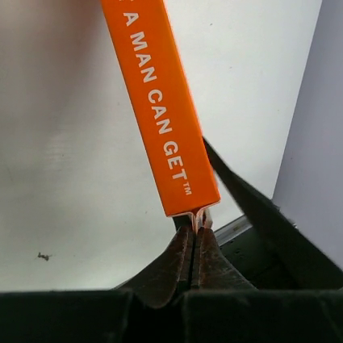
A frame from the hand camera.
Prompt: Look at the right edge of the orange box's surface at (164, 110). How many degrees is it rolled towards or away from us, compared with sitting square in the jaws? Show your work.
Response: Normal (right, down, forward): [-0.16, 0.01, -0.99]
Line between the fingertips: [0.99, -0.01, -0.12]
Result: towards us by 2°

